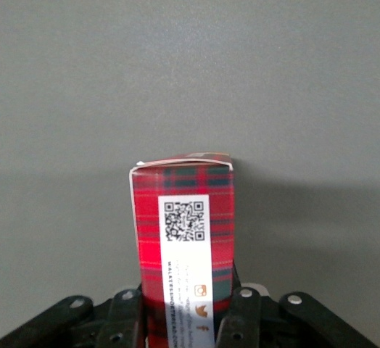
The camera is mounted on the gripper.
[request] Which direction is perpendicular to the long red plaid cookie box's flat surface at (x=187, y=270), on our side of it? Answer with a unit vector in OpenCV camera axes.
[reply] (-0.07, 0.15, -0.99)
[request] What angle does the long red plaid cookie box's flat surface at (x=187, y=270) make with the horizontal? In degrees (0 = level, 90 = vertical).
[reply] 5°
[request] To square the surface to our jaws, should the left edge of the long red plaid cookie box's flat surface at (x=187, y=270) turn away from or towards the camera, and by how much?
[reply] 0°
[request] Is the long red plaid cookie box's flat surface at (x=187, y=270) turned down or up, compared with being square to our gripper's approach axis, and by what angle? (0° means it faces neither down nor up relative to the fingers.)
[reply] 0°
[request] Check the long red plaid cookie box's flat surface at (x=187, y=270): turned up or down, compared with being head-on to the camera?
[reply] down
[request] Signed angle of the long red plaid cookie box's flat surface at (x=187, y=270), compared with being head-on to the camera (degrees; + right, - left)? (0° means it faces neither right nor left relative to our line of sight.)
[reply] -5
